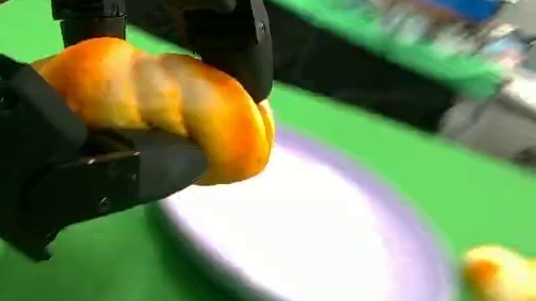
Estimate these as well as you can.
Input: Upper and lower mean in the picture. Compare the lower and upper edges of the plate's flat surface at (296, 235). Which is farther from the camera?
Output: The upper edge
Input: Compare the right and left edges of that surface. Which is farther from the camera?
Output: The right edge
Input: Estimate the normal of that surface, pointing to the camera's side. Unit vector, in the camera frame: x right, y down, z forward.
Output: x=0.35, y=-0.84, z=-0.41
